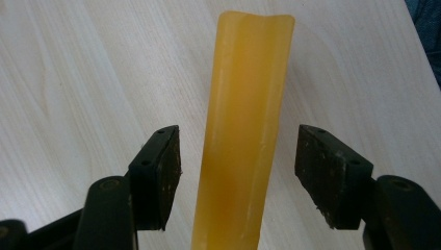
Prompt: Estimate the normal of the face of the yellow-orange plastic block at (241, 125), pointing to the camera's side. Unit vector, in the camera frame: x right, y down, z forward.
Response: (-0.14, 0.04, -0.99)

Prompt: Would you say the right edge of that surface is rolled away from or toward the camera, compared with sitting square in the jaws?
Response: Toward

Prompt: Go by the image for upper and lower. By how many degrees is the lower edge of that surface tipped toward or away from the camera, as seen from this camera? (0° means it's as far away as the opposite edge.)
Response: 3° away

